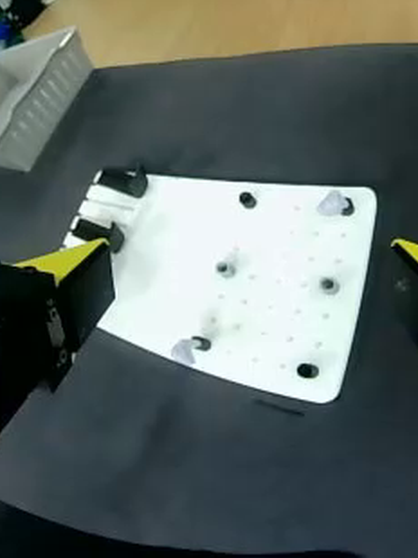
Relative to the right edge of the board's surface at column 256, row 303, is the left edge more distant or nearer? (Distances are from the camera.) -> more distant
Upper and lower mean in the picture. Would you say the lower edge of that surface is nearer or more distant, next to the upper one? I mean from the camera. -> nearer
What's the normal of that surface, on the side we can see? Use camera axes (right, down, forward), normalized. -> (-0.46, -0.29, -0.84)
